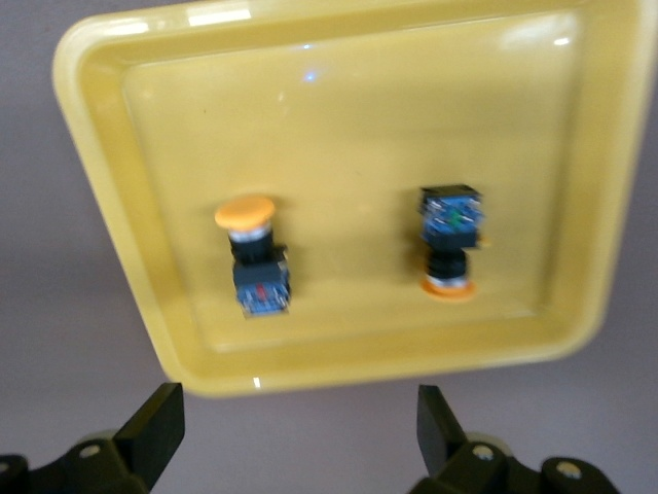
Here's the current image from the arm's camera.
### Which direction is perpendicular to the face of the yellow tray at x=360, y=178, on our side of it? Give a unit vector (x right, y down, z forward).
[0.02, 0.42, -0.91]

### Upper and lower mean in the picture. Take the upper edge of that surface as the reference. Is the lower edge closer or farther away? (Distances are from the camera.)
farther away

